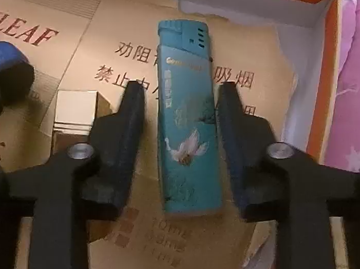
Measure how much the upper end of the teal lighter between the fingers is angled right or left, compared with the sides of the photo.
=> 2 deg left
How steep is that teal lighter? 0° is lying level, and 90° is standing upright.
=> 2 deg
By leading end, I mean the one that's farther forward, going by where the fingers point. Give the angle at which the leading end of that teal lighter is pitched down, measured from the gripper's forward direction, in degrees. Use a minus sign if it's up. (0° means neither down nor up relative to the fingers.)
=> -41
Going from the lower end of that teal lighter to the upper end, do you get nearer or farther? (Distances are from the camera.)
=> Farther
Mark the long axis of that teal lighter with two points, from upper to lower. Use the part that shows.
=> column 182, row 19 and column 190, row 215
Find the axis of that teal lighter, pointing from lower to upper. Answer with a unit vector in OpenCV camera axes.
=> x=-0.03, y=-0.98, z=0.20
